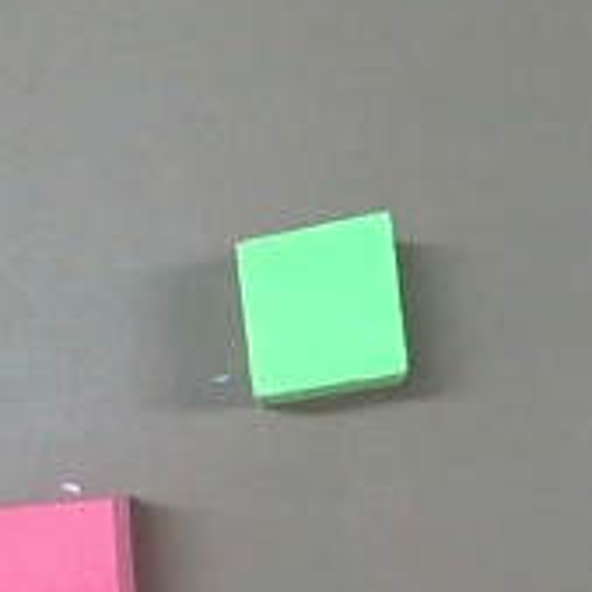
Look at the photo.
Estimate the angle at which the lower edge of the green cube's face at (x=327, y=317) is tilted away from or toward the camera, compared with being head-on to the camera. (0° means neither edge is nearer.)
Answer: toward the camera by 6°
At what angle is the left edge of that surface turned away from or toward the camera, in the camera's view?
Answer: toward the camera by 1°
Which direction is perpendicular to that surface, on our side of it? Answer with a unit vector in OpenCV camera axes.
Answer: x=0.00, y=-0.12, z=-0.99
